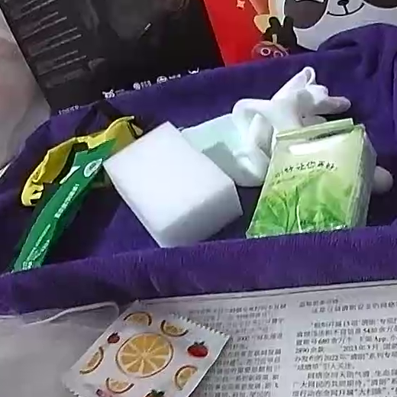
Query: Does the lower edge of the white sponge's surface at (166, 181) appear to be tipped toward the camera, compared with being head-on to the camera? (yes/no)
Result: Yes.
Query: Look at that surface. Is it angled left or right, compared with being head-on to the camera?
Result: Left.
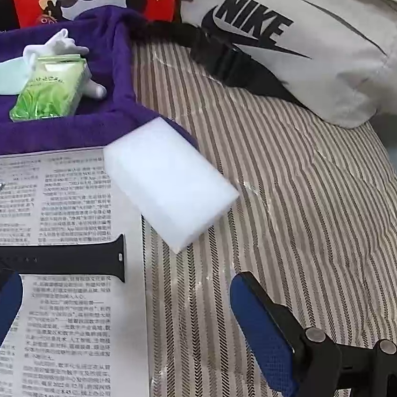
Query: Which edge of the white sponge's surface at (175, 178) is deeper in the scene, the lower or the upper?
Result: Upper.
